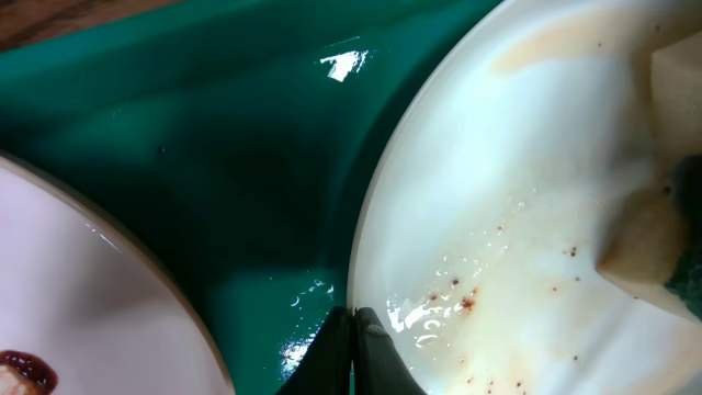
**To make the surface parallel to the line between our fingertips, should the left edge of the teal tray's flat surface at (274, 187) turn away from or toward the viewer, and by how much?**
Turn it away from the viewer by 7 deg

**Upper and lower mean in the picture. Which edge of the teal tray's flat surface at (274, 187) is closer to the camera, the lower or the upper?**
The upper edge

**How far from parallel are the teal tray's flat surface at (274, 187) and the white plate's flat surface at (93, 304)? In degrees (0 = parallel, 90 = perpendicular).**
3 deg

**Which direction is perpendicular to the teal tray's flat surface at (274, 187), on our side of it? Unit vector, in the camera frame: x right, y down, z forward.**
x=0.12, y=0.24, z=-0.96

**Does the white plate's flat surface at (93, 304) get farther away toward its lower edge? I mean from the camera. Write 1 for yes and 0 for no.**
1

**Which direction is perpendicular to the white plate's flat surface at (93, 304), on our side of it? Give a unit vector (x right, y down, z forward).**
x=0.17, y=0.25, z=-0.95

